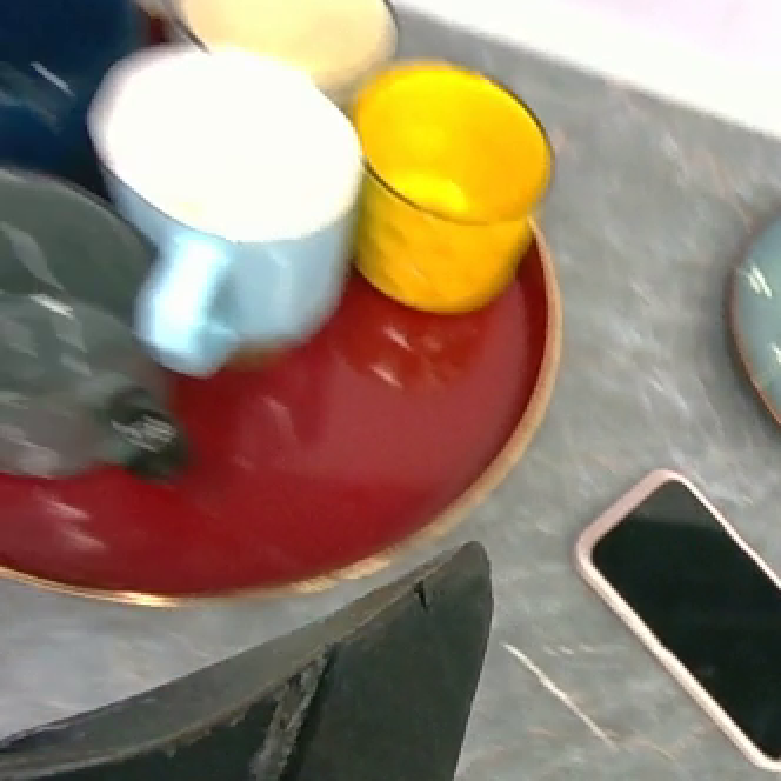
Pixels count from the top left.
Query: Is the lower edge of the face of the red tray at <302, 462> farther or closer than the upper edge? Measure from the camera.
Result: Closer
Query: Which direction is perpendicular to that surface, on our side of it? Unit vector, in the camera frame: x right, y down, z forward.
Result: (0.10, -0.45, -0.89)
